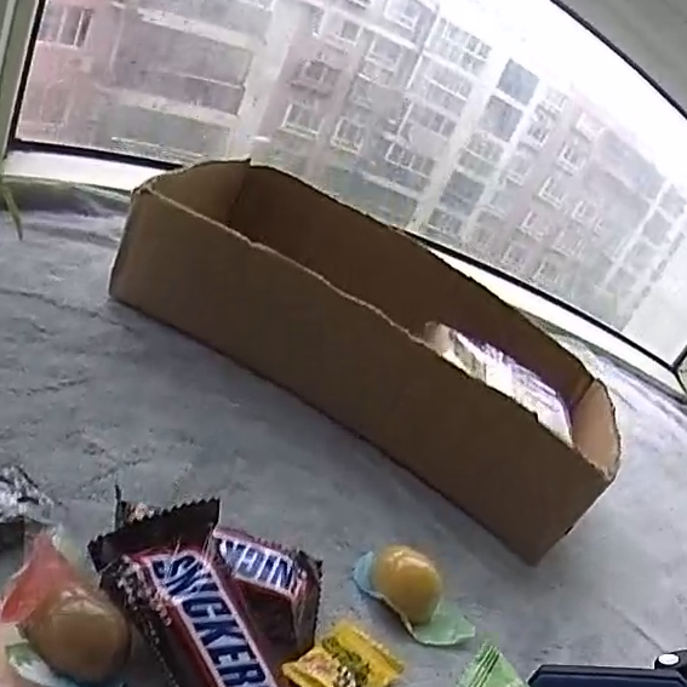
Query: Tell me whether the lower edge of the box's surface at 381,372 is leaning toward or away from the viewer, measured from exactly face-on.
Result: Away.
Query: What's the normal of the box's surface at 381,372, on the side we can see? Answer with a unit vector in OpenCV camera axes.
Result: x=-0.28, y=0.35, z=-0.89
